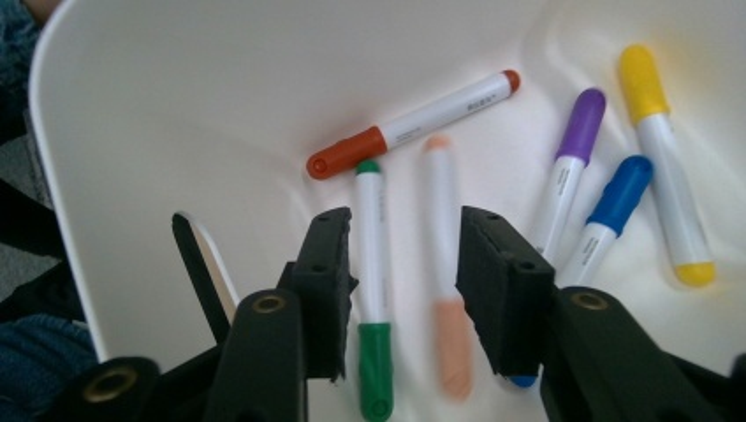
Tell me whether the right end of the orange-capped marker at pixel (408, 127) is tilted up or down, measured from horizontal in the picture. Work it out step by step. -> Ends: right (519, 77); left (308, 172)
Result: up
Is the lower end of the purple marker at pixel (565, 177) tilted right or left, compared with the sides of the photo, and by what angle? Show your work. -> Ends: lower (537, 259); upper (596, 88)
Result: 19 deg left
